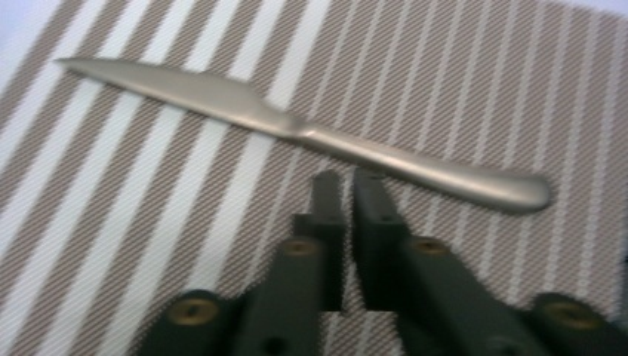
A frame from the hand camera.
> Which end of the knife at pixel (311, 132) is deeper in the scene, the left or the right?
Left
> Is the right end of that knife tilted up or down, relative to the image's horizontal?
Down
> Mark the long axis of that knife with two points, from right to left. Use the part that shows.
(544, 213) and (60, 46)
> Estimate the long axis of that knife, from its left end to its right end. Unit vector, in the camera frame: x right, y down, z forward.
(0.93, 0.34, -0.13)
